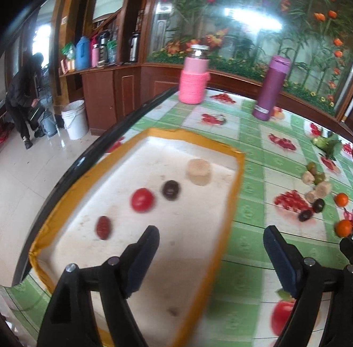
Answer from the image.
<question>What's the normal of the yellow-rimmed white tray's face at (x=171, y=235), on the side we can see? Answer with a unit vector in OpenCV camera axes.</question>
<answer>[0.05, -0.70, -0.71]</answer>
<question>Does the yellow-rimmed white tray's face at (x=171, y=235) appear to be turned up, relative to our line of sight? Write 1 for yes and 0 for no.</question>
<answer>1</answer>
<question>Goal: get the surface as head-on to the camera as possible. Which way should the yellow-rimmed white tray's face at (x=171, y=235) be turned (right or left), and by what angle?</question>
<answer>0 degrees</answer>
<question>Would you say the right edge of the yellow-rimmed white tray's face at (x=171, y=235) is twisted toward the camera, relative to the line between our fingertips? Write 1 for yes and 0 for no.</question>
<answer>0</answer>
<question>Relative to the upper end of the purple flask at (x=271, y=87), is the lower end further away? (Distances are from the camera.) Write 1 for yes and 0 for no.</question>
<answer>1</answer>
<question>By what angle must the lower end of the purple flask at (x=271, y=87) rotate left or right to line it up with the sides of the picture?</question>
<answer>turn it right by 19 degrees</answer>
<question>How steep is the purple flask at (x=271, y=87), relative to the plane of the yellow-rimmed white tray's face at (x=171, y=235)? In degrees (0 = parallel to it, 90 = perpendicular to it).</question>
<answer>88 degrees</answer>
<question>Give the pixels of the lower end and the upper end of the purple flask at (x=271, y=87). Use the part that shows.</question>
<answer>(x=259, y=119) and (x=281, y=56)</answer>
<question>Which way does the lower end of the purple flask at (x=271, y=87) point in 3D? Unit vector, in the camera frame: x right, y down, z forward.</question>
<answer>[-0.02, 0.70, 0.71]</answer>
